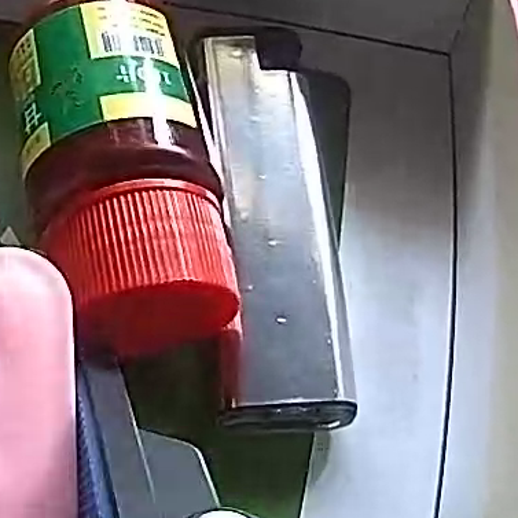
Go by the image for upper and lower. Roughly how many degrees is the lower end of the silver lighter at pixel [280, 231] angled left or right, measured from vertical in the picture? Right by 9°
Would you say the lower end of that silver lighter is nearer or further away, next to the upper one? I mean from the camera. Nearer
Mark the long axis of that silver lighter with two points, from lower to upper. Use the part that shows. [306, 433] and [242, 31]
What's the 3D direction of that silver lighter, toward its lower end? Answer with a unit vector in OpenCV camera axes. (0.13, 0.88, -0.46)
